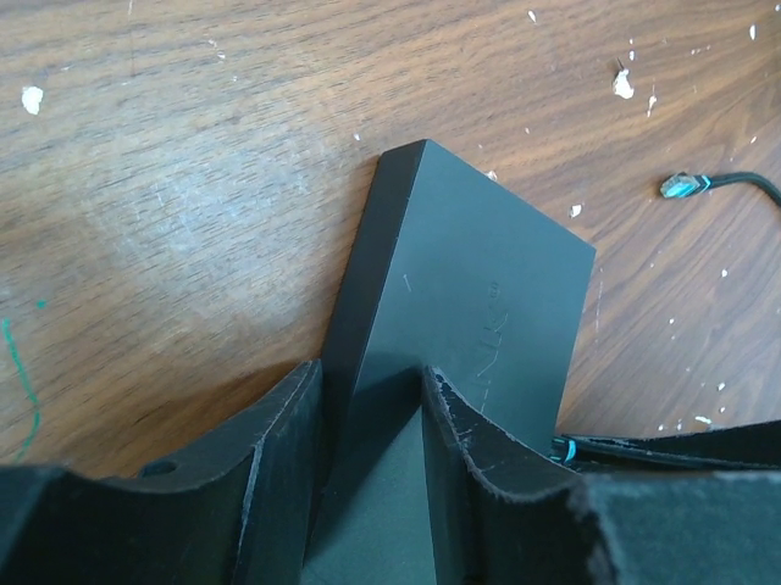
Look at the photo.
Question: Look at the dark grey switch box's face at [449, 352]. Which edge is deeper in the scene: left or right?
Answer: right

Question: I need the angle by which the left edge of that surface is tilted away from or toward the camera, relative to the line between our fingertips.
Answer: 33 degrees toward

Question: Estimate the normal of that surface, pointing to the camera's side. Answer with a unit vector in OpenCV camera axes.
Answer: (0.55, 0.05, -0.84)

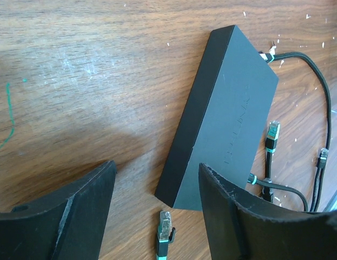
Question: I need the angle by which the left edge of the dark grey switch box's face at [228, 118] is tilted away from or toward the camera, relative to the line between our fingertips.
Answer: 38 degrees toward

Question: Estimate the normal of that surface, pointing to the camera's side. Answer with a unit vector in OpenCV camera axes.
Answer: (0.62, 0.15, -0.77)

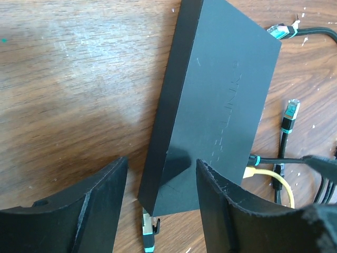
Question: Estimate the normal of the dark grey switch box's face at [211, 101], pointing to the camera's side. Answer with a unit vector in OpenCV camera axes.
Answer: (0.54, 0.24, -0.81)

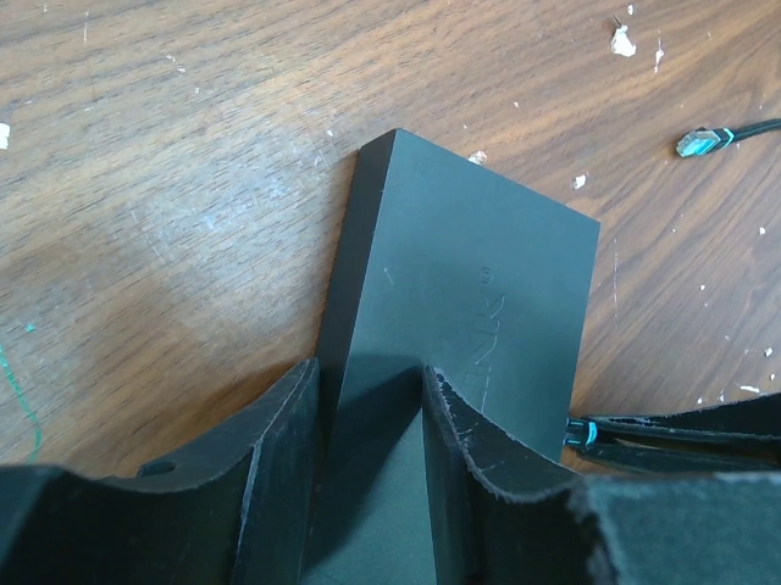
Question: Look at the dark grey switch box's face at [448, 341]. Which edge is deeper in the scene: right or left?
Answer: right

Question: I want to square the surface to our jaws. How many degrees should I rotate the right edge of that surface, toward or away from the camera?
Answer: turn it 26 degrees toward the camera

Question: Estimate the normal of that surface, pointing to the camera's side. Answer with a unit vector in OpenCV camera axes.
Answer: (0.45, 0.00, -0.90)

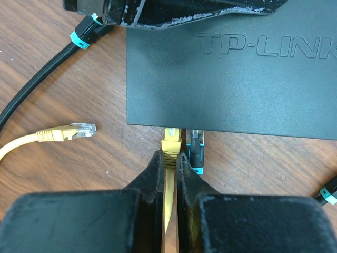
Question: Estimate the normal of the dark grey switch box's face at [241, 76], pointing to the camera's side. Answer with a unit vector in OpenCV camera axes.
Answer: (-0.12, 0.23, -0.97)

